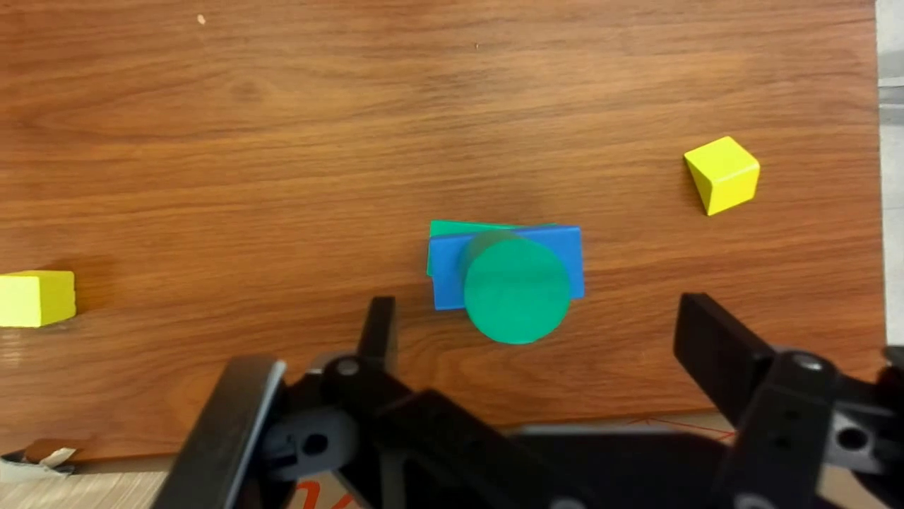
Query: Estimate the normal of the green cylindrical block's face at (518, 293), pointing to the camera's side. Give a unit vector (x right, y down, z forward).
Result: (-0.12, 0.25, -0.96)
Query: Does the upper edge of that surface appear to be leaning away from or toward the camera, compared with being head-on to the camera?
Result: toward the camera
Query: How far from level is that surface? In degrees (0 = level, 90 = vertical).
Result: 12 degrees
